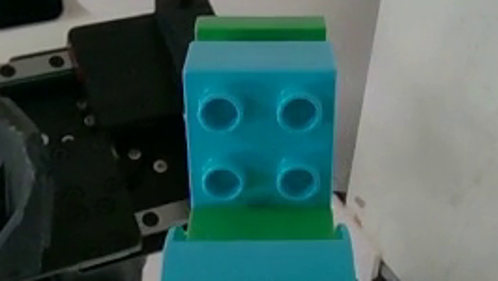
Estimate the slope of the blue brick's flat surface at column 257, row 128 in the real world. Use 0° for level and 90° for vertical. 80°
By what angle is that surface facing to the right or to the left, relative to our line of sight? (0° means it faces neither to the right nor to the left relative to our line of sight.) 2° left
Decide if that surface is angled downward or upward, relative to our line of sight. down
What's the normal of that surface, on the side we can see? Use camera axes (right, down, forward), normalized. x=-0.05, y=0.21, z=-0.98
